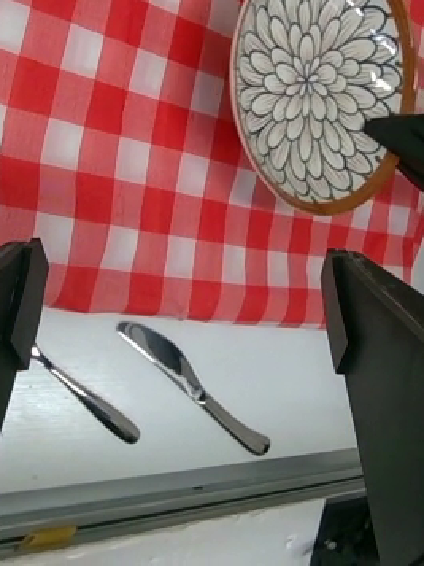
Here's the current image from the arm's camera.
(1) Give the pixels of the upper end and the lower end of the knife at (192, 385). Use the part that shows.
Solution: (125, 317) and (262, 456)
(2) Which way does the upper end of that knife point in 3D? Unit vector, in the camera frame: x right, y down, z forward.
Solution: [-0.50, -0.61, -0.62]
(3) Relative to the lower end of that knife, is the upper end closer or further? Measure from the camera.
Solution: closer
